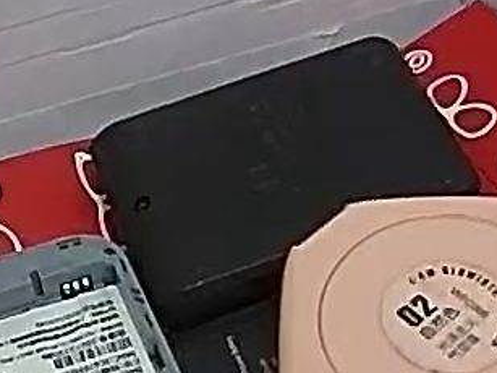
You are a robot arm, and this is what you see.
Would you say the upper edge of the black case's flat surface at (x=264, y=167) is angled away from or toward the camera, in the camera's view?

Away from the camera.

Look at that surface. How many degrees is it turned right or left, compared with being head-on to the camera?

5° left.

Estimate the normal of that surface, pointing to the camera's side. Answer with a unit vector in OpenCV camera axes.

(-0.07, -0.65, -0.76)

